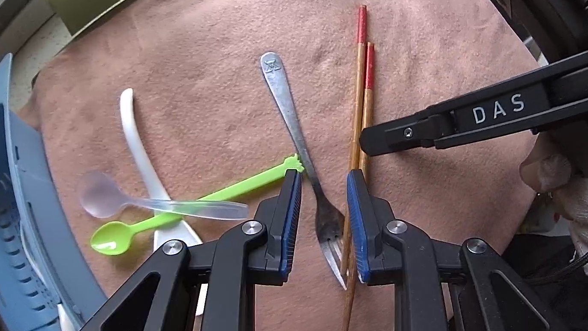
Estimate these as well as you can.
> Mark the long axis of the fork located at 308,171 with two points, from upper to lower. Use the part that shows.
270,51 and 351,287
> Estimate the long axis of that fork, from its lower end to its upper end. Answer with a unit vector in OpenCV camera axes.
(-0.31, -0.94, 0.11)
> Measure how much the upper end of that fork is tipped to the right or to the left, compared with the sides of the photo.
19° left.
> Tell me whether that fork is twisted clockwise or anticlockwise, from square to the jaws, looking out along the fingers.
Anticlockwise.
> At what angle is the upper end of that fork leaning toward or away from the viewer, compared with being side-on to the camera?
6° away.
